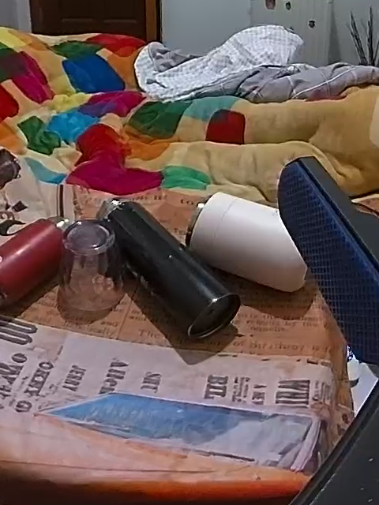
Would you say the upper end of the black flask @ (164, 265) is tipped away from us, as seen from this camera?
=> Yes
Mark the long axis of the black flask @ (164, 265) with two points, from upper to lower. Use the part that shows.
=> (107, 199) and (222, 329)
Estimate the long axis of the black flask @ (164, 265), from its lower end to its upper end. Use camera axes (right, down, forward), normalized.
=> [-0.57, -0.61, 0.55]
